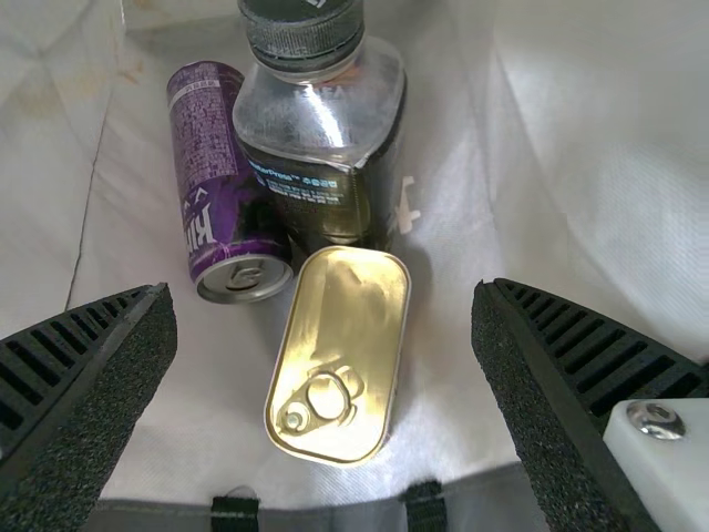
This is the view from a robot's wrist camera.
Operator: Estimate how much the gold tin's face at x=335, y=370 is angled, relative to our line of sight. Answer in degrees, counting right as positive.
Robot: -7
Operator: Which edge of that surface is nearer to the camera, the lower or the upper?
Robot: The lower edge.
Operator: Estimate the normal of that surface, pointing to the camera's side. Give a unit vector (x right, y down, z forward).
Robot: (-0.08, -0.38, -0.92)
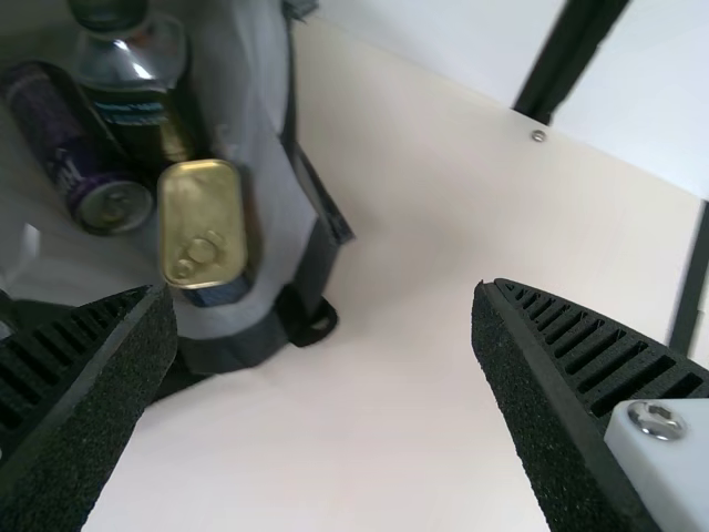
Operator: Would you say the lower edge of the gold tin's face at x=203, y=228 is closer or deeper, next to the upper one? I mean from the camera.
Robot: Closer.
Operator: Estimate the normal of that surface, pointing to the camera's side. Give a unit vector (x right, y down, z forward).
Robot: (0.09, -0.39, -0.91)
